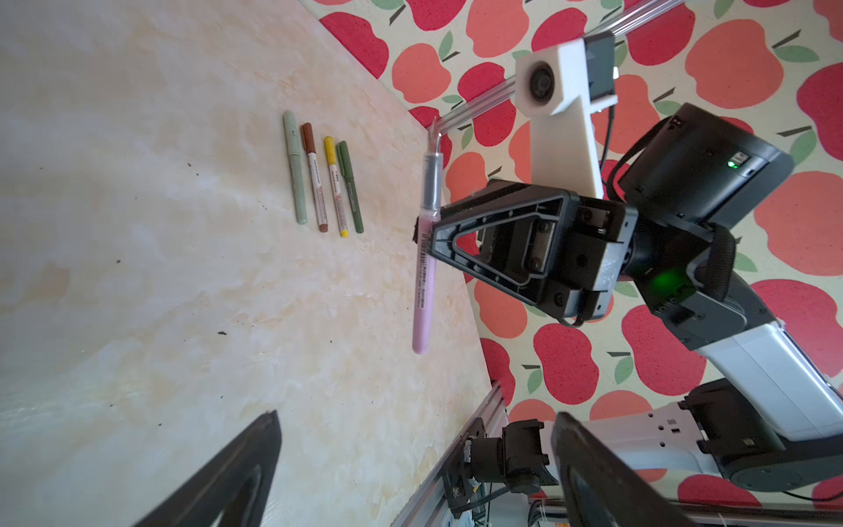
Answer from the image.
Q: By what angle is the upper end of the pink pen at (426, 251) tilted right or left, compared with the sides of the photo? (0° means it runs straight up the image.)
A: 3° right
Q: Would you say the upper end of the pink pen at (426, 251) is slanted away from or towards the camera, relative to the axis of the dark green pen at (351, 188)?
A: towards
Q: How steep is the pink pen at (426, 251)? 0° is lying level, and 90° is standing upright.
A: 27°
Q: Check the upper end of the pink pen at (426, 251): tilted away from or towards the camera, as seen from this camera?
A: towards
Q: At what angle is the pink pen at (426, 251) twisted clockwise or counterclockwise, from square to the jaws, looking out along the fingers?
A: 3° clockwise
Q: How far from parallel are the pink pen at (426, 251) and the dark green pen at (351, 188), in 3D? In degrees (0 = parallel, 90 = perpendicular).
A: 29°
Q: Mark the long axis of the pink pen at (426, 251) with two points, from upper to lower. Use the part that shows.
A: (432, 146) and (420, 354)
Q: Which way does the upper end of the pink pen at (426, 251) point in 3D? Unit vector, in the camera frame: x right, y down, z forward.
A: (0.06, -0.95, -0.31)
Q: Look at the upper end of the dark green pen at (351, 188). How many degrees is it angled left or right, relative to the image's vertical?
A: 13° left
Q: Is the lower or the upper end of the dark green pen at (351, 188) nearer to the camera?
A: lower
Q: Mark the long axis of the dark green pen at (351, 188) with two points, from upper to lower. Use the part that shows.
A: (340, 141) and (361, 233)
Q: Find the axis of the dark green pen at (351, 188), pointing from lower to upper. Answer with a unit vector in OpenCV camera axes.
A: (-0.25, -0.96, 0.08)
